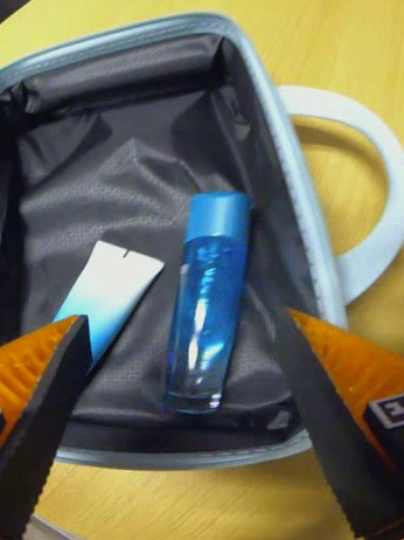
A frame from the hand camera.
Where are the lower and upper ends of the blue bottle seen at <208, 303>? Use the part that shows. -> <188, 413> and <224, 192>
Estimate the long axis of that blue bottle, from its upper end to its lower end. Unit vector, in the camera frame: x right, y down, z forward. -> [-0.13, 0.99, -0.11]
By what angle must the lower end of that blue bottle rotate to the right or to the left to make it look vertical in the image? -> turn it right by 9 degrees
